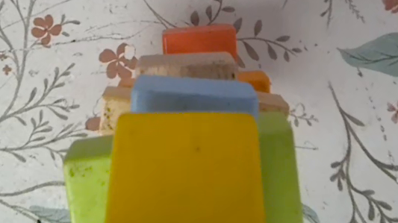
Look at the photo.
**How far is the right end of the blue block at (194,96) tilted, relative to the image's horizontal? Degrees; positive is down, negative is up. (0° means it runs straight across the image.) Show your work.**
Ends: right (258,98); left (131,94)
Result: 2

